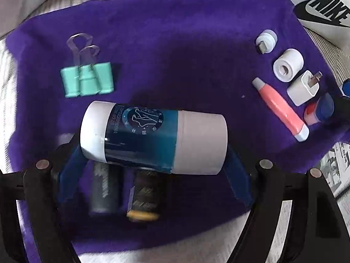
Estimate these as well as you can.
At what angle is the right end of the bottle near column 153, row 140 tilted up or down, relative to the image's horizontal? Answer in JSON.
{"direction": "down", "degrees": 8}
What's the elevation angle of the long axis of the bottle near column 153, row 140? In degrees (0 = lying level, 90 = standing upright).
3°
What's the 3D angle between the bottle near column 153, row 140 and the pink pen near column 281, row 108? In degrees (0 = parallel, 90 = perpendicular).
41°
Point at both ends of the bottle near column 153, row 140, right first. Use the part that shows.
column 226, row 148 and column 81, row 126
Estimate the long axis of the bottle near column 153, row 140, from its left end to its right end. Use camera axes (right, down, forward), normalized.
[0.99, 0.13, 0.09]
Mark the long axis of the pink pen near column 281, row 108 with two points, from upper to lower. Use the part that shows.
column 254, row 79 and column 306, row 139
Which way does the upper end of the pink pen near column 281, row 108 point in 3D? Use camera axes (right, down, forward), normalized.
[-0.66, -0.75, 0.04]
